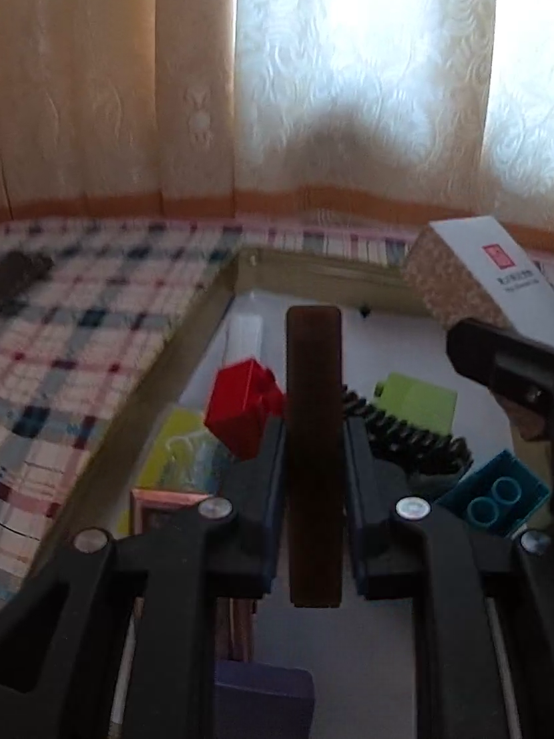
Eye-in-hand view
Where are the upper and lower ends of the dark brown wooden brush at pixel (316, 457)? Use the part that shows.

(316, 305) and (316, 608)

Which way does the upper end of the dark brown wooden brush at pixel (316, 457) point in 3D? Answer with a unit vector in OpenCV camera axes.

x=0.01, y=-1.00, z=0.06

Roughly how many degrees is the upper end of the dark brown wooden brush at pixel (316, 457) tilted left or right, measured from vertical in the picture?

0 degrees

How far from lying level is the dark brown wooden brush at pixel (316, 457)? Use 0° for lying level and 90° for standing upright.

43 degrees

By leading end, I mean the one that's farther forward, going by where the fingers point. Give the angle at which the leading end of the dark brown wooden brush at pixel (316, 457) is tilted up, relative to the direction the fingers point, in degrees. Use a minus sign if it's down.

65

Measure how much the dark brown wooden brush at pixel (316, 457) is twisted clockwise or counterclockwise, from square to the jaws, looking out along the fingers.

0 degrees

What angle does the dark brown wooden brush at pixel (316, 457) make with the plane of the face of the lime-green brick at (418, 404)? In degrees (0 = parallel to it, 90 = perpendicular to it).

41 degrees

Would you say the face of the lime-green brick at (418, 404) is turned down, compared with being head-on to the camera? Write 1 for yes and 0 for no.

0

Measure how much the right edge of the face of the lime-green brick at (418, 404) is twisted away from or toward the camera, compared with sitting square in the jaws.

3 degrees away

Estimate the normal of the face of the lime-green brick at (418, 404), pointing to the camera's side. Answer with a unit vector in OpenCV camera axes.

x=0.01, y=-0.71, z=-0.71

